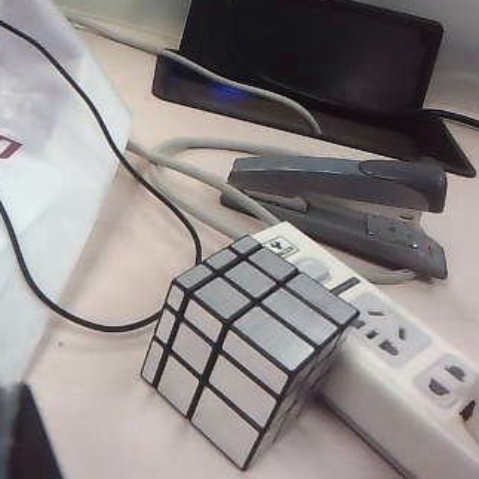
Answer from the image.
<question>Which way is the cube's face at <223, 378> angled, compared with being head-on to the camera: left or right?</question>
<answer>Left.</answer>
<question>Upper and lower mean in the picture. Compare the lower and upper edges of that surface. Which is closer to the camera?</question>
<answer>The upper edge.</answer>
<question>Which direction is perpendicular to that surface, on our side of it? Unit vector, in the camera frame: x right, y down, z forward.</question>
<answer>[-0.52, 0.35, -0.78]</answer>
